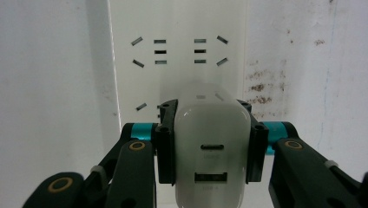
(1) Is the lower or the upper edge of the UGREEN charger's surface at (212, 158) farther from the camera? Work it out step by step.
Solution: Normal (right, down, forward): x=0.03, y=0.24, z=-0.97
Result: Lower.
